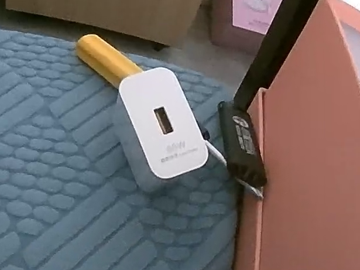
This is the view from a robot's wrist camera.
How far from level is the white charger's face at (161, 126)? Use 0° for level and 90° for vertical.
29 degrees
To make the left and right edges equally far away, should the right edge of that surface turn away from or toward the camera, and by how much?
turn it 10 degrees toward the camera
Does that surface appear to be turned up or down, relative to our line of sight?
up
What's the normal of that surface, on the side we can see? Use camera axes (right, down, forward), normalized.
(0.21, -0.22, -0.95)
